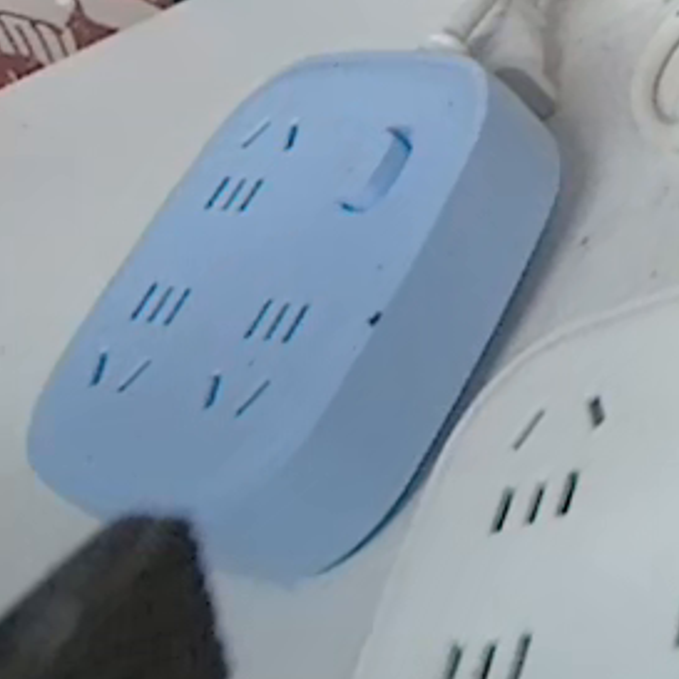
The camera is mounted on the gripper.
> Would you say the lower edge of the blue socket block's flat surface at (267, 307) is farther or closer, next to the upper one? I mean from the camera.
closer
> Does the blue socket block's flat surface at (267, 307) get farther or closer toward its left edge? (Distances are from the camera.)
farther
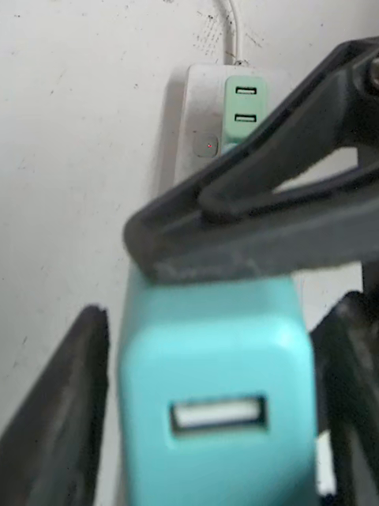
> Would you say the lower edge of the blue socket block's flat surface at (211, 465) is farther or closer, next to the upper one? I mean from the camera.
farther
